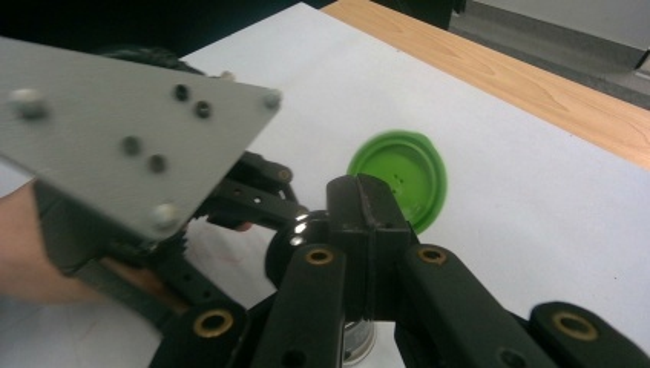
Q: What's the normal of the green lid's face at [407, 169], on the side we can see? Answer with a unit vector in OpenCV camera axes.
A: x=-0.52, y=0.10, z=-0.85
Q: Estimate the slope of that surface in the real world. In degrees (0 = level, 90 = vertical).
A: 48 deg
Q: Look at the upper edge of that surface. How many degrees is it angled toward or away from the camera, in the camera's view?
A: toward by 4 deg
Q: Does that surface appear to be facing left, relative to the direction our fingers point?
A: yes
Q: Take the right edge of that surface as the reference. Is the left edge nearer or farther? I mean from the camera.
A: farther
